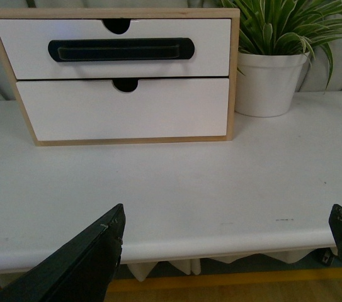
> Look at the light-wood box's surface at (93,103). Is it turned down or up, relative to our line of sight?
Down
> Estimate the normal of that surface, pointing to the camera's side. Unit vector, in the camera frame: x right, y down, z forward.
[-0.04, 0.52, -0.86]
